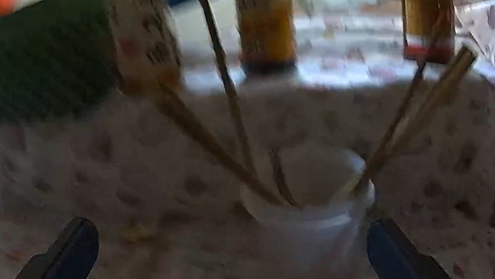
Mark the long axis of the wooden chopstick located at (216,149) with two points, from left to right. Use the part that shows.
(153,92) and (280,206)

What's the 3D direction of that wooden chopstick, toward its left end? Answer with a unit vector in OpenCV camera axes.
(-0.46, -0.49, -0.74)

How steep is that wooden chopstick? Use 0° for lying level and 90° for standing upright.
52°

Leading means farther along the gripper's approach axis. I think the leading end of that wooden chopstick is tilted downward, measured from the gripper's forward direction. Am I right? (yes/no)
yes

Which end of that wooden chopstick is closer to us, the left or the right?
the left end

